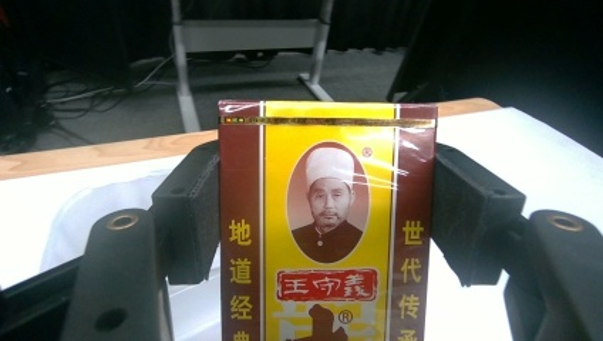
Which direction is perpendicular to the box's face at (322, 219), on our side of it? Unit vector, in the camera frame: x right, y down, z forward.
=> (0.01, 0.08, -1.00)
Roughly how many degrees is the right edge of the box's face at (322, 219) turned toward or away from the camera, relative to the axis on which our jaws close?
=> 1 degree away.
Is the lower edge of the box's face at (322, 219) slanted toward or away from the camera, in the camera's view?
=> Away.
